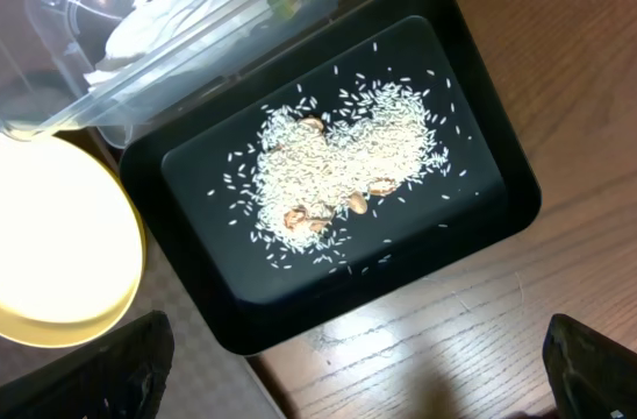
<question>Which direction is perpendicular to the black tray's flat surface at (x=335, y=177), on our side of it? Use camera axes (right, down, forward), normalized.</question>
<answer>(-0.15, 0.18, -0.97)</answer>
